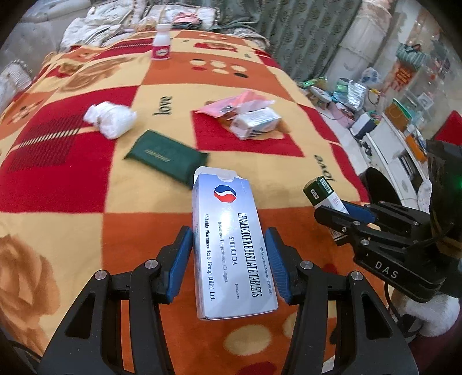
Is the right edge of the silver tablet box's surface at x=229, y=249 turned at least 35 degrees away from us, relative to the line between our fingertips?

no

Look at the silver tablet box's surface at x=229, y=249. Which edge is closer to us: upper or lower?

lower

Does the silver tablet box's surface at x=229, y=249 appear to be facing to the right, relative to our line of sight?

yes

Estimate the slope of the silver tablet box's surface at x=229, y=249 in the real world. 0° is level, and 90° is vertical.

10 degrees

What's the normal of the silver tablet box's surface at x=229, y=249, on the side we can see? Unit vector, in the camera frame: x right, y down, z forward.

(0.29, -0.64, -0.71)

